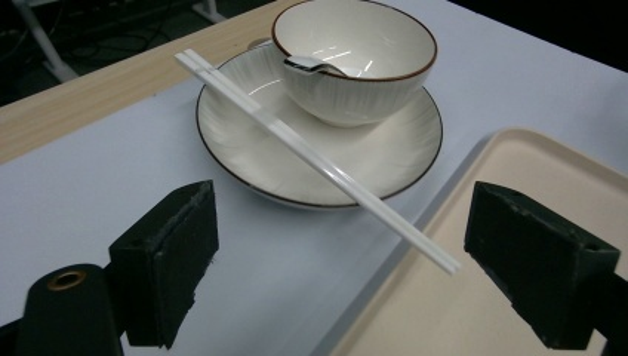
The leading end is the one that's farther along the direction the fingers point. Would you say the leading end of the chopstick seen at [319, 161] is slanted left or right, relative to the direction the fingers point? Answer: left
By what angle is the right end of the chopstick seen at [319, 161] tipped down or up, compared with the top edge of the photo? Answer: down by 38 degrees
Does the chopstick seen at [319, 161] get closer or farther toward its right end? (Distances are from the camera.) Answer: closer
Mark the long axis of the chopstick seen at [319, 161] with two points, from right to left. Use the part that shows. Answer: [456, 270] and [179, 50]
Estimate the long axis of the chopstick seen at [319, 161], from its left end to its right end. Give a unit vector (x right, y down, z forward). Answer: (0.73, 0.60, -0.33)
